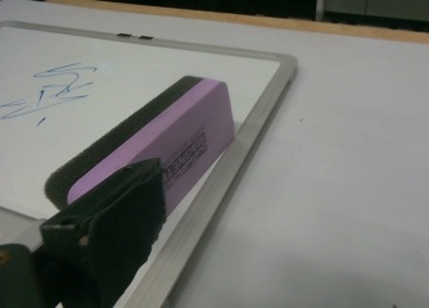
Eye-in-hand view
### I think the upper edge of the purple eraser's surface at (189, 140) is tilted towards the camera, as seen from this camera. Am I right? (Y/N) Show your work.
Normal (right, down, forward): (0.82, 0.26, -0.51)
Result: Y

